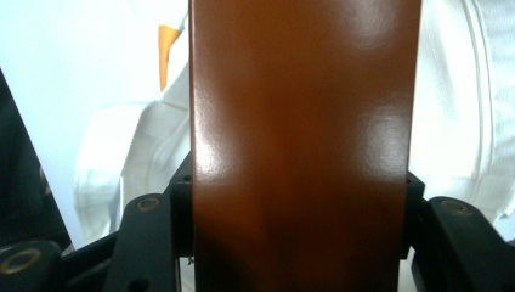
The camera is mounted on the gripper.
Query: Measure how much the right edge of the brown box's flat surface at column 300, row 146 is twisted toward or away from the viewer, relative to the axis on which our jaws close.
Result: Toward by 2°.
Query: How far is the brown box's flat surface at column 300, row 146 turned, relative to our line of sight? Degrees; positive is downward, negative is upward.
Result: 7
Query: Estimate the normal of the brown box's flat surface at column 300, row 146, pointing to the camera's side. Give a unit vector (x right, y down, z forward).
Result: (-0.02, 0.12, -0.99)
